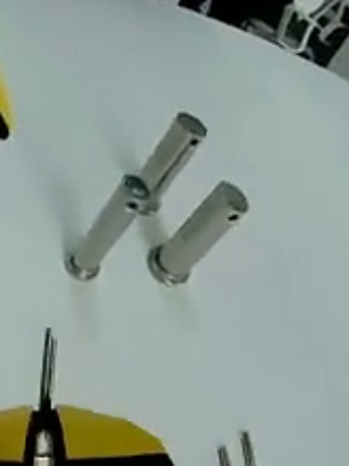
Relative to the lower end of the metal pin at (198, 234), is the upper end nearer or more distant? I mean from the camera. Nearer
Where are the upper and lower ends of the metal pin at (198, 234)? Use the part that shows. (238, 189) and (157, 278)
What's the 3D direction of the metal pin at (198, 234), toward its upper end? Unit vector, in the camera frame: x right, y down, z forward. (0.53, -0.60, -0.59)
